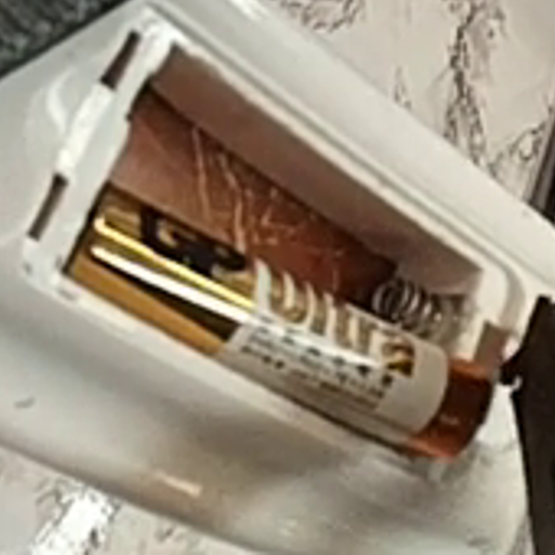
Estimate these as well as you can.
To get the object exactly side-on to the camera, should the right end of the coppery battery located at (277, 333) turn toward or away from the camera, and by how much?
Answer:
turn it toward the camera by 32 degrees
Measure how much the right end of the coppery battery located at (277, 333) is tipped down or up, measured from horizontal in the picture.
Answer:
down by 28 degrees
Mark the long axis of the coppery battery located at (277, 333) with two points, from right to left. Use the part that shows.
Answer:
(476, 432) and (83, 225)
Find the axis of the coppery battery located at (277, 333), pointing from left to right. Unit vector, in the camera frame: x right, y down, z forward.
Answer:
x=0.75, y=0.44, z=0.50
